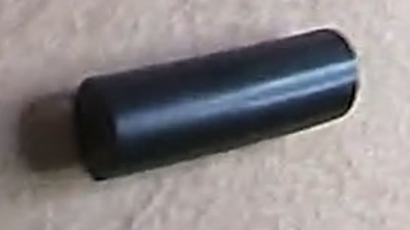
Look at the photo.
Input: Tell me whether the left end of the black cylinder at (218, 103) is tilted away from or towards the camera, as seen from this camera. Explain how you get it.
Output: Ends: left (73, 138); right (359, 62)
Axis, right to left (right, down, forward): x=-0.80, y=0.17, z=-0.57
Result: Towards.
